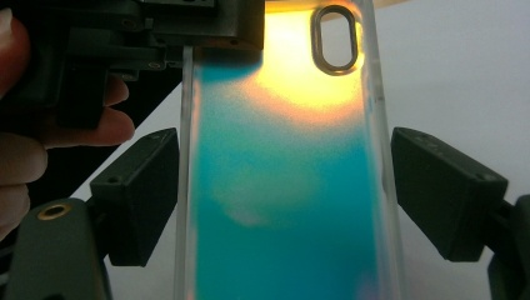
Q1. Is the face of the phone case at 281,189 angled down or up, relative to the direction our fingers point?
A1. Up

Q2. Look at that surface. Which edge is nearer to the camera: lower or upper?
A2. Lower

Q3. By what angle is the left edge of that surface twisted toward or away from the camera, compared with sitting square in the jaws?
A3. 1 degree away

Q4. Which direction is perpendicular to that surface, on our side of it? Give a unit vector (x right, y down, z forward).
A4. (-0.02, -0.28, -0.96)

